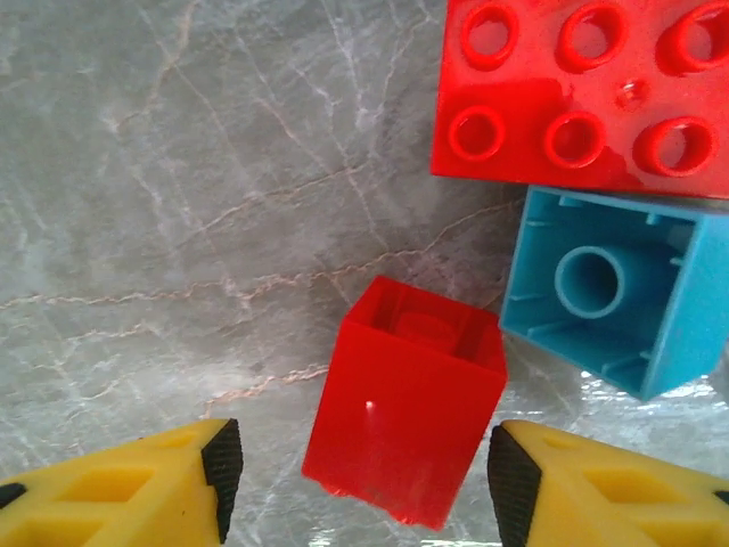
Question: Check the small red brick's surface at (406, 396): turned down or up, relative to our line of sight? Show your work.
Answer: Normal (right, down, forward): (-0.29, 0.23, -0.93)
Result: Down.

